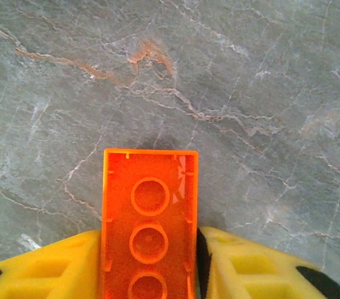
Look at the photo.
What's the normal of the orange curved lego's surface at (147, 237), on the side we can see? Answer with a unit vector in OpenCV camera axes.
x=0.11, y=-0.03, z=-0.99
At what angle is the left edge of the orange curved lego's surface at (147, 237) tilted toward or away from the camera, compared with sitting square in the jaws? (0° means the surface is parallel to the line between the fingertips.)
Toward by 3°
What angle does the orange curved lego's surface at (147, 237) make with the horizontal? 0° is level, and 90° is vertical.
2°
